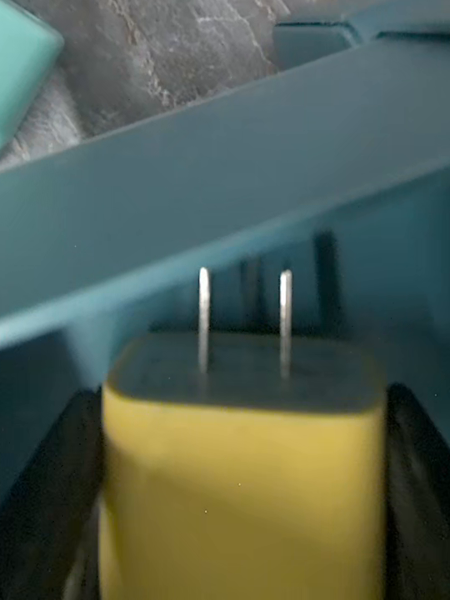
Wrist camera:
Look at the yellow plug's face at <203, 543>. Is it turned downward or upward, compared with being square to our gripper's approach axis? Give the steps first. Normal (right, down, forward): [-0.08, 0.24, -0.97]
Fingers: [0.03, -0.71, 0.71]
Result: Up.
